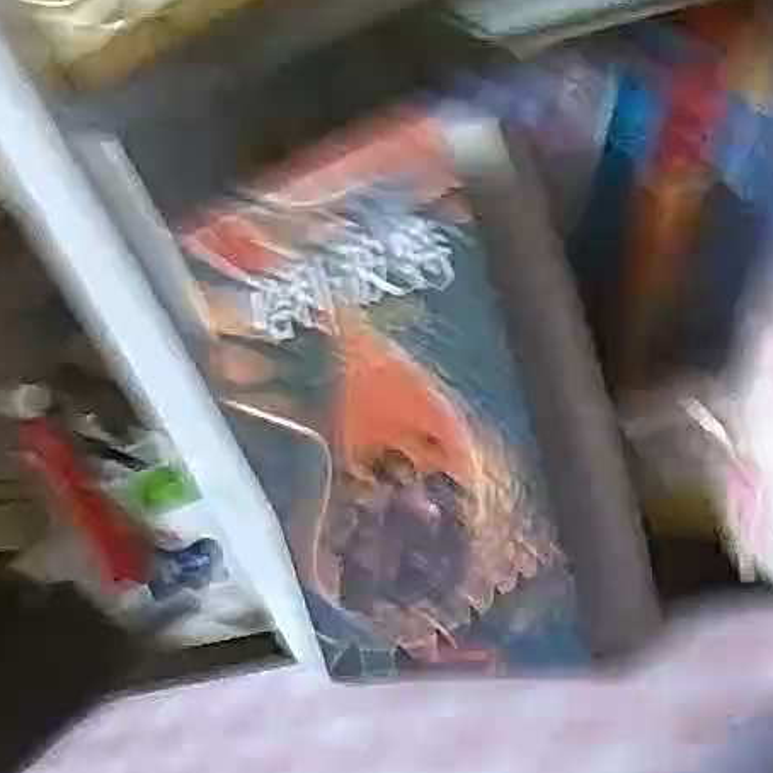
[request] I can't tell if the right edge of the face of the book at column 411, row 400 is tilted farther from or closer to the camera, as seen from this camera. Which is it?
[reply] Closer
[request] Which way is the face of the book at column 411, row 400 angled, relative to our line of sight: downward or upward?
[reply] Down
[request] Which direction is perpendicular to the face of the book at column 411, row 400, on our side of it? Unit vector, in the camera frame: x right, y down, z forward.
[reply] x=-0.69, y=0.20, z=-0.70
